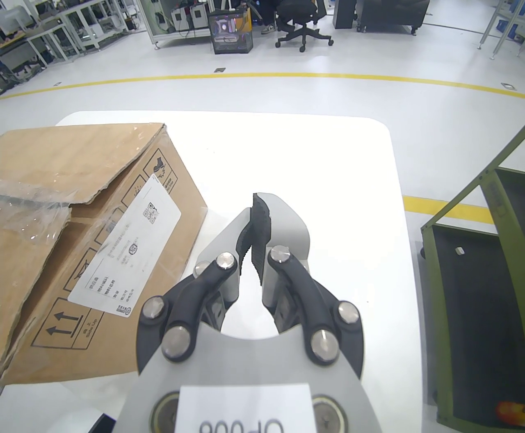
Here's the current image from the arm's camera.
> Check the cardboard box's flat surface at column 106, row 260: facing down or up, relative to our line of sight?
down
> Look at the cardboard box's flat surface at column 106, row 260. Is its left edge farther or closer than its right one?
closer
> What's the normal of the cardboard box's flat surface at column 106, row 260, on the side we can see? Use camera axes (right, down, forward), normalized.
x=0.97, y=0.13, z=-0.20
